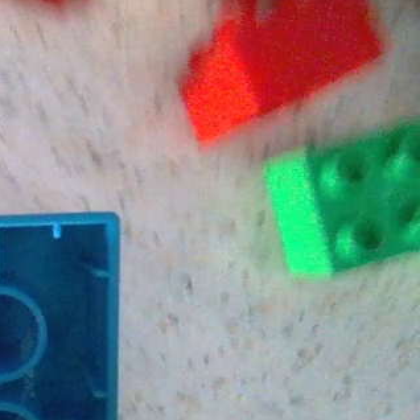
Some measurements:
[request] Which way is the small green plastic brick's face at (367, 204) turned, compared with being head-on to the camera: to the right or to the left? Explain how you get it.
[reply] Normal (right, down, forward): x=0.34, y=-0.08, z=-0.94
Result: To the right
